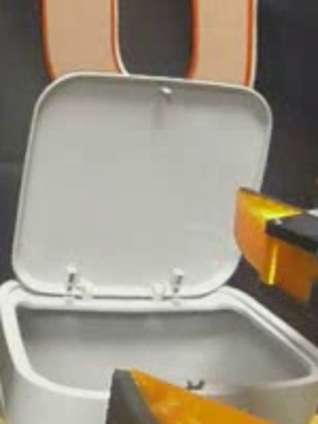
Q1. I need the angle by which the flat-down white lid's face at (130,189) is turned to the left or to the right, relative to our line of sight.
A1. 19° to the right

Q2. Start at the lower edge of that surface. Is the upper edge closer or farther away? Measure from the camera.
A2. Closer

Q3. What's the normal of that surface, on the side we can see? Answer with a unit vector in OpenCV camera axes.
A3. x=0.34, y=0.37, z=-0.87

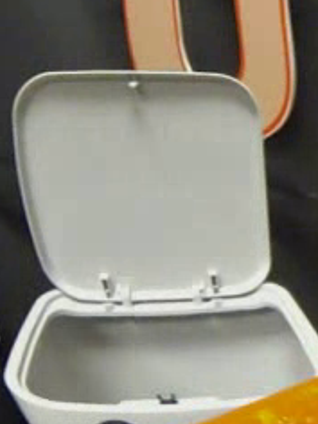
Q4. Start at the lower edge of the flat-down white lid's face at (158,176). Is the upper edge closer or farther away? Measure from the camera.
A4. Closer

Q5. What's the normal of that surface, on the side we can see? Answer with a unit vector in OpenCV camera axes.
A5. x=0.02, y=0.35, z=-0.94

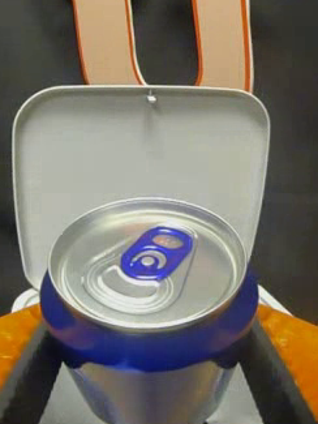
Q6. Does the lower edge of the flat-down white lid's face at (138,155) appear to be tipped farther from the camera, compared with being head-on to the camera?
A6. Yes

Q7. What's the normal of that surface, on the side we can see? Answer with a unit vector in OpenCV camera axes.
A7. x=0.25, y=0.44, z=-0.86

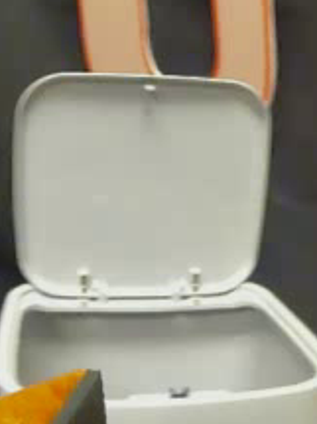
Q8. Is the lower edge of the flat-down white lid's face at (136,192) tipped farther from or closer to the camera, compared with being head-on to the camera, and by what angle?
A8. 19° farther from the camera

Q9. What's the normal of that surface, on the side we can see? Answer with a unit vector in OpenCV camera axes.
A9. x=0.20, y=0.36, z=-0.91

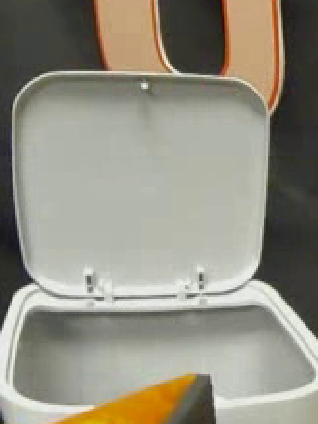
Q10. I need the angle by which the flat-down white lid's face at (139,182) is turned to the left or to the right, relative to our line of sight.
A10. 8° to the right

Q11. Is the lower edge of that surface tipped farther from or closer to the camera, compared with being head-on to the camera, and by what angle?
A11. 19° farther from the camera

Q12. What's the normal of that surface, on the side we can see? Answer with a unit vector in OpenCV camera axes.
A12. x=0.16, y=0.38, z=-0.91

